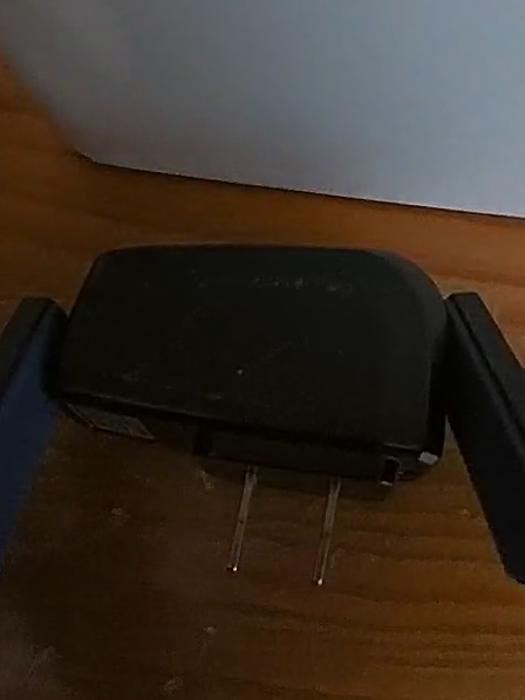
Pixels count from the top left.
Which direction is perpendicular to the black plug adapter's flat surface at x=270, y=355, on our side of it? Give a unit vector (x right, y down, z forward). x=-0.03, y=-0.40, z=-0.92
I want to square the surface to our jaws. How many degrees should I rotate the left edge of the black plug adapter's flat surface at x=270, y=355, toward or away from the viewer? turn it toward the viewer by 3°
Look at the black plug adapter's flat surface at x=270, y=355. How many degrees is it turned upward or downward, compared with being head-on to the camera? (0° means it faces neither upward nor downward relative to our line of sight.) upward by 23°
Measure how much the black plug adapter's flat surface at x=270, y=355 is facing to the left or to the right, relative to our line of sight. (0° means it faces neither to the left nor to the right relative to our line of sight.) to the left by 2°
